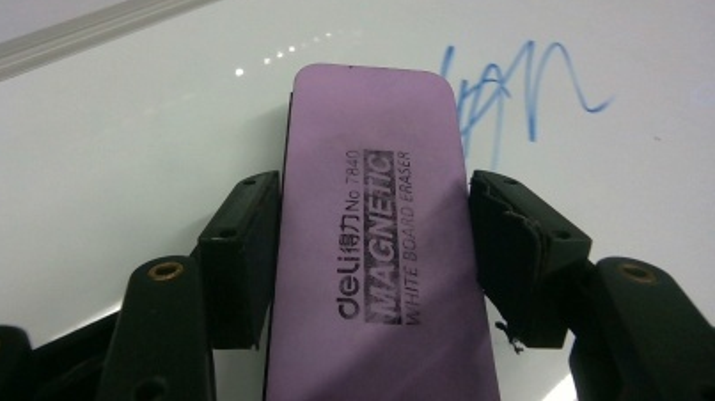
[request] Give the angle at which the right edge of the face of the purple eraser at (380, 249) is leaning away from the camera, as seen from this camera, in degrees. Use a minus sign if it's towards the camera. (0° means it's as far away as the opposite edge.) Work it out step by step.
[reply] Normal (right, down, forward): (0.10, -0.41, -0.91)
Result: 9
